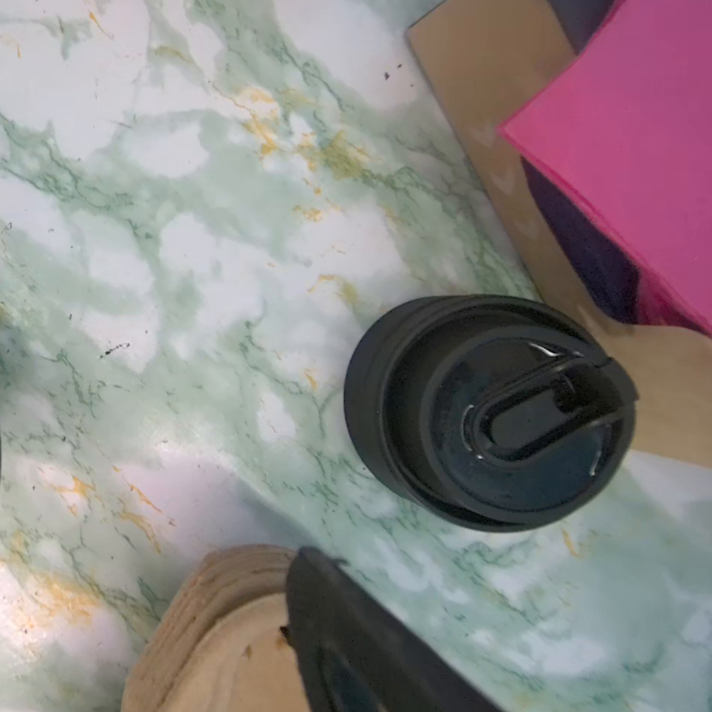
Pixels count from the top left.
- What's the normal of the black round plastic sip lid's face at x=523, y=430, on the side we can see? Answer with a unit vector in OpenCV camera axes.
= [0.37, 0.13, -0.92]
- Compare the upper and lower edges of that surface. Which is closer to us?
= The upper edge
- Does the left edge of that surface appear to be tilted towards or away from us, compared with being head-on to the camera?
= Towards us
